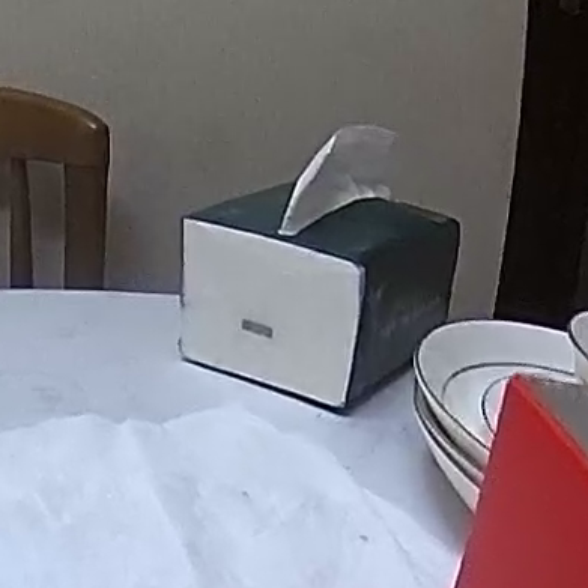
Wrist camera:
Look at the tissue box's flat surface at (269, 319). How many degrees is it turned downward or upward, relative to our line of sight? Down by 17 degrees.
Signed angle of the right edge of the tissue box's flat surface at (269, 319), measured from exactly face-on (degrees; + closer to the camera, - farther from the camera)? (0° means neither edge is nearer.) 26
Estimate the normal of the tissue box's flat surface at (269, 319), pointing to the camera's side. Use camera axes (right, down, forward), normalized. [-0.41, 0.24, -0.88]
